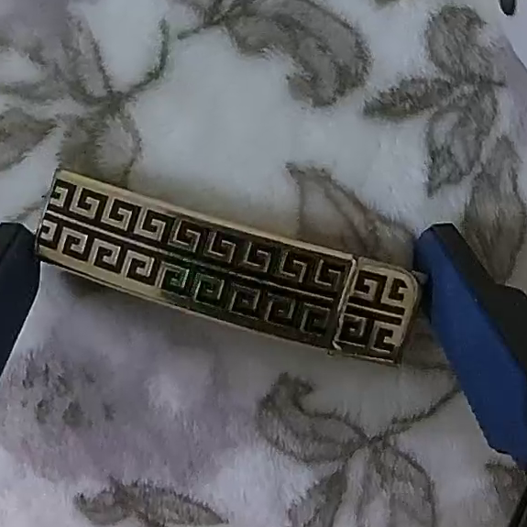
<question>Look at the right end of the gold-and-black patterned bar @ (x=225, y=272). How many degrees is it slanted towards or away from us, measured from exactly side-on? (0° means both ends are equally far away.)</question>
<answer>3° towards us</answer>
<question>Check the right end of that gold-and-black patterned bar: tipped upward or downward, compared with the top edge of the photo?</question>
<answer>downward</answer>
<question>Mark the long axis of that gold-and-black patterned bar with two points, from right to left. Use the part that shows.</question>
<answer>(x=412, y=322) and (x=43, y=209)</answer>
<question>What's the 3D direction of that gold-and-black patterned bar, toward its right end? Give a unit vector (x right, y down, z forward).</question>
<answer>[0.96, 0.29, 0.01]</answer>
